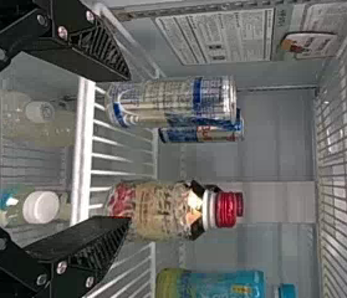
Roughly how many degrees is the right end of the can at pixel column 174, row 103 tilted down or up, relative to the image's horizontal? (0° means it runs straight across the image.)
3° up
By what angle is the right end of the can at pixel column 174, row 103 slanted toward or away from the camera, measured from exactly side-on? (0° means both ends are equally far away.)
17° toward the camera
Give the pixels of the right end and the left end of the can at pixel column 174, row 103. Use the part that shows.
column 236, row 100 and column 107, row 106
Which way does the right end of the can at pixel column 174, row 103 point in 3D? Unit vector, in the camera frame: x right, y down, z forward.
(0.96, -0.03, -0.29)
